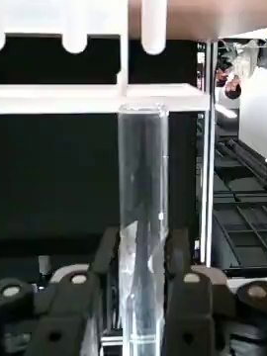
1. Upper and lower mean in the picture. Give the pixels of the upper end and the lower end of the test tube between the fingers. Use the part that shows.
[144, 105] and [139, 355]
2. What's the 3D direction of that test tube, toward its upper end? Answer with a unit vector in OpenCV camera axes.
(0.01, -0.96, -0.27)
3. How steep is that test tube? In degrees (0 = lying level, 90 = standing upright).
88 degrees
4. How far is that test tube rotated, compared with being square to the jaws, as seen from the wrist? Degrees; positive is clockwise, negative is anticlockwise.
2
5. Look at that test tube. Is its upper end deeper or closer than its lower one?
Closer
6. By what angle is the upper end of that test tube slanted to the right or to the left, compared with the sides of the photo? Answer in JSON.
{"direction": "right", "degrees": 1}
